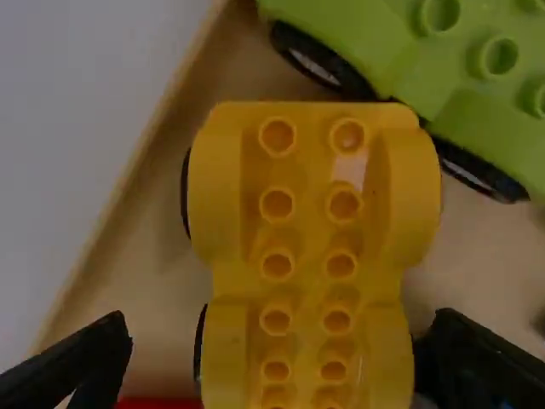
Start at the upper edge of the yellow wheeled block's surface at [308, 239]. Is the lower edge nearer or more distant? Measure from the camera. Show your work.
Normal (right, down, forward): [0.00, 0.24, -0.97]
Result: more distant
